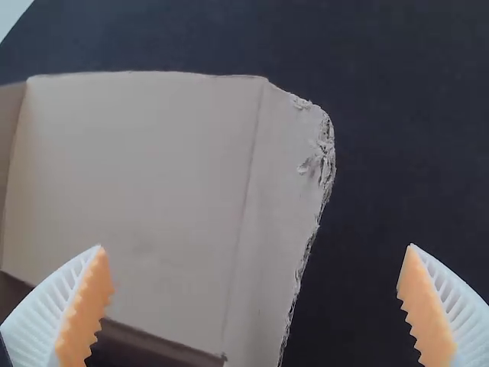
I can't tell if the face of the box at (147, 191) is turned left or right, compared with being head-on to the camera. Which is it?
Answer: left
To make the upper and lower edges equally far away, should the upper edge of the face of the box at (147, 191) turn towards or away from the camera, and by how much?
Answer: turn it 7 degrees towards the camera
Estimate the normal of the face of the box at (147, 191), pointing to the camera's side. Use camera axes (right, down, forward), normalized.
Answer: (-0.29, -0.12, -0.95)
